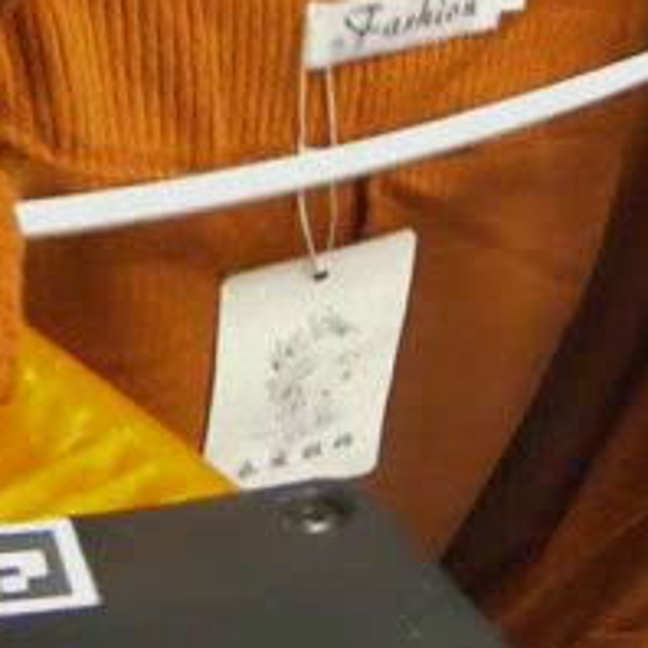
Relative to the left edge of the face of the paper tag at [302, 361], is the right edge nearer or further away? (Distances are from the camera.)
further away
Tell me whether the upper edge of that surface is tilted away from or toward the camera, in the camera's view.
toward the camera
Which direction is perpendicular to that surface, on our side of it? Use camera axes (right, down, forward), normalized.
[0.54, 0.43, -0.73]
